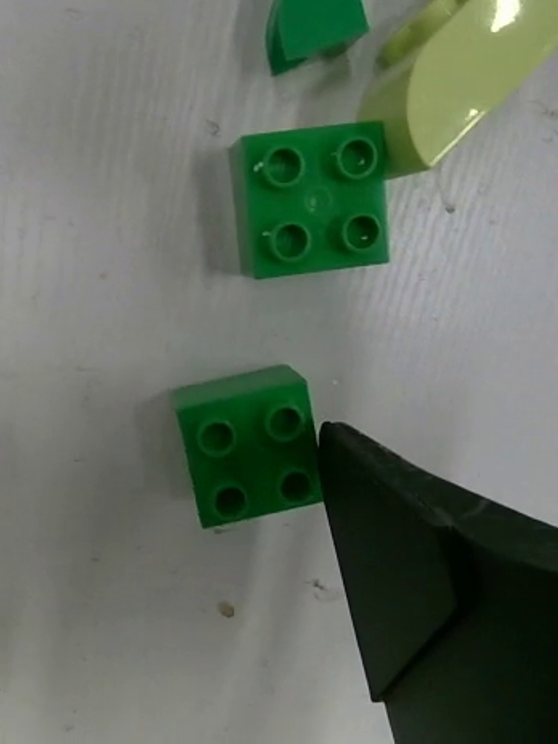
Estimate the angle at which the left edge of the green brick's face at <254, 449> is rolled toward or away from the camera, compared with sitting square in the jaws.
0 deg
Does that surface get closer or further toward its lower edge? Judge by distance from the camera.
further
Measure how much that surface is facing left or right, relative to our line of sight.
7 deg right
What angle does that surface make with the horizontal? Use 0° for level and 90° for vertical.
5 deg
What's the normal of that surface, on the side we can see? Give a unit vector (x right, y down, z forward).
x=0.16, y=0.17, z=-0.97
